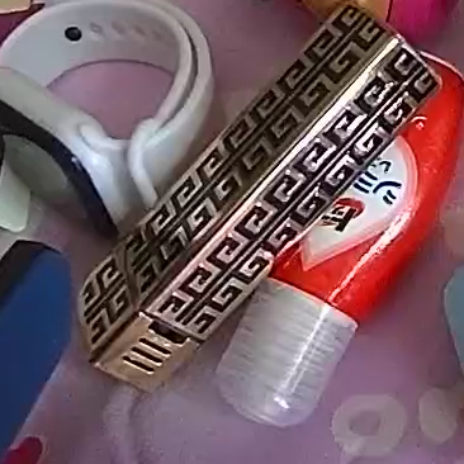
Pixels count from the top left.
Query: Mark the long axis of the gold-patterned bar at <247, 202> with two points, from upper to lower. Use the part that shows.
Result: <403, 39> and <91, 362>
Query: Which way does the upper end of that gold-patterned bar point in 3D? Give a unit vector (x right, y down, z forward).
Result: (0.67, -0.70, -0.24)
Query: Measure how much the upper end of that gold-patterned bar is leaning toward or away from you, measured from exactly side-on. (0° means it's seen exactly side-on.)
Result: 13° toward me
